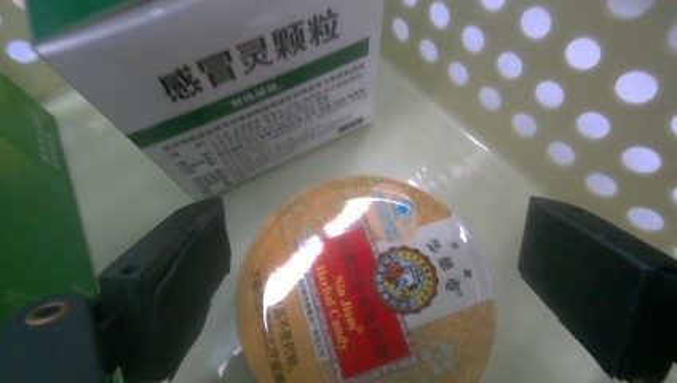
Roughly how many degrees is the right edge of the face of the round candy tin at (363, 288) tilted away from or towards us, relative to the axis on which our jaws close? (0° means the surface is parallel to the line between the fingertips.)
0°

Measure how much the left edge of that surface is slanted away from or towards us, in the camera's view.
towards us by 4°

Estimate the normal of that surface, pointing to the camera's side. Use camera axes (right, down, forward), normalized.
x=0.00, y=-0.37, z=-0.93

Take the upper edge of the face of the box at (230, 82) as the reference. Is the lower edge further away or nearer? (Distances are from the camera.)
further away

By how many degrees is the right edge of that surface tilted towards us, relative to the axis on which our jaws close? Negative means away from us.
-28

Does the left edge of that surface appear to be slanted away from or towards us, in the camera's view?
towards us

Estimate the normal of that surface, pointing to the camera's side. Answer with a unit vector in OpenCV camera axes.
x=0.46, y=0.80, z=-0.38

